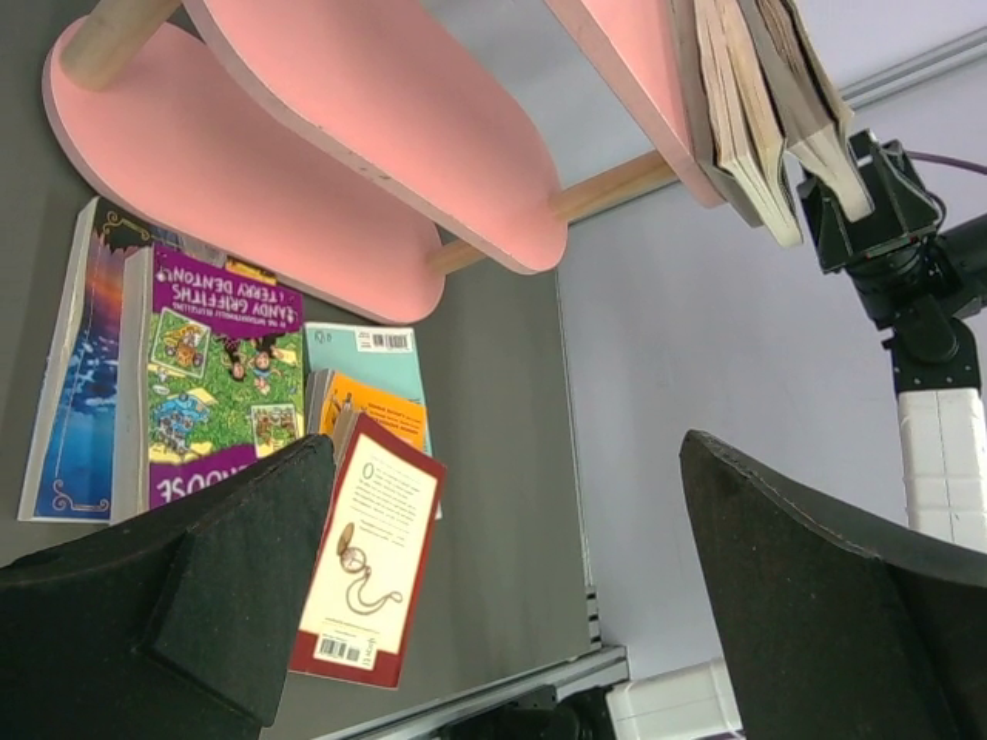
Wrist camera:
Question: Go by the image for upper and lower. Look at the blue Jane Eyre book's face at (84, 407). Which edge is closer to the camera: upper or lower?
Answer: Lower

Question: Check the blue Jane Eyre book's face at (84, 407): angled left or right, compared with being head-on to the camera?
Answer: Right

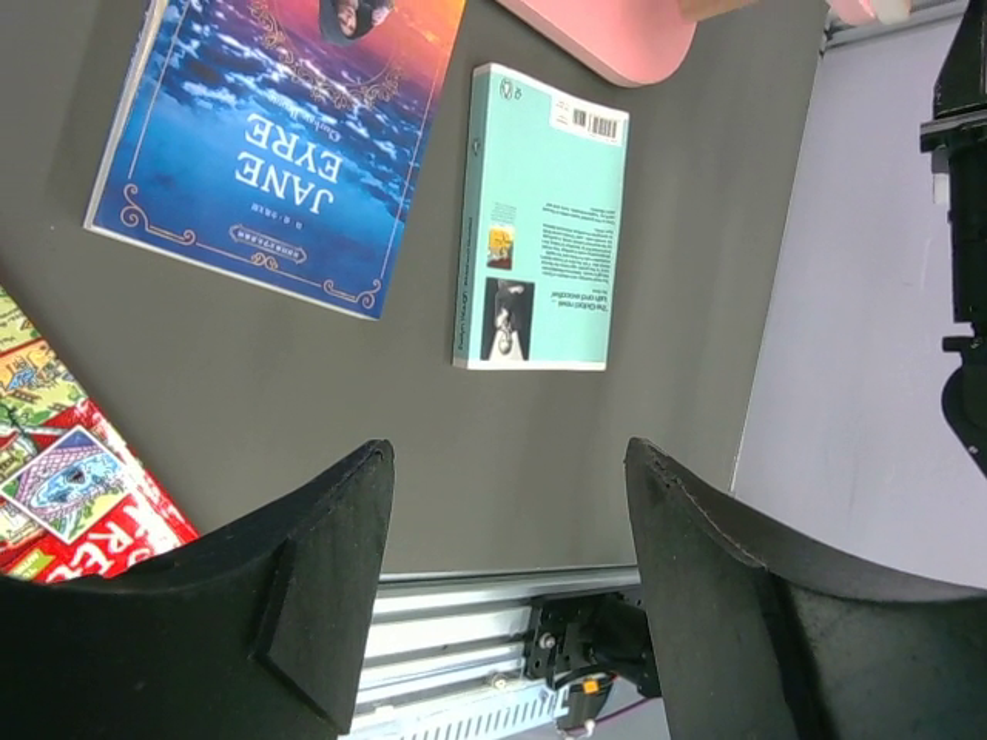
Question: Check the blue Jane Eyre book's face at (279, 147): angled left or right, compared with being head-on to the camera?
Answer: Right

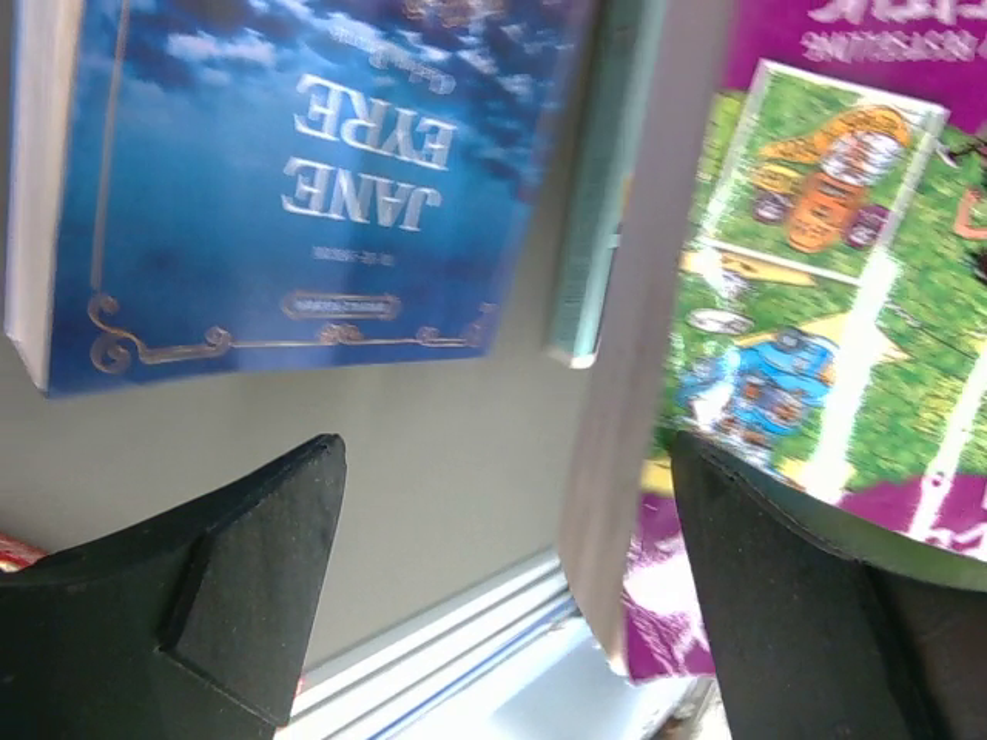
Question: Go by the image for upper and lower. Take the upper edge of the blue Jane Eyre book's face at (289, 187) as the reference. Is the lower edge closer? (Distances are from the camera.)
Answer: No

